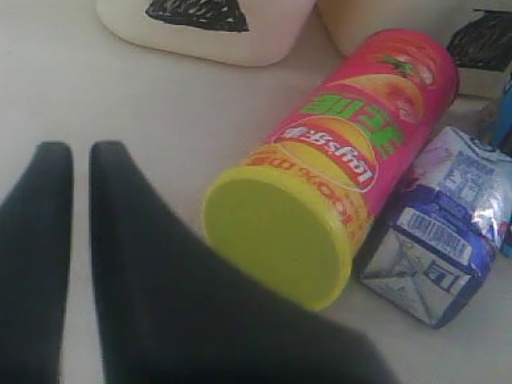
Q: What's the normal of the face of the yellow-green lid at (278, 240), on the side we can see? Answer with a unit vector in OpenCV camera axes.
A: [-0.43, 0.51, -0.74]
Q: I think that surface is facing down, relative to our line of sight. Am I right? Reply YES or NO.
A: YES
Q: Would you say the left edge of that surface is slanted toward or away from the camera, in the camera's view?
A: away from the camera
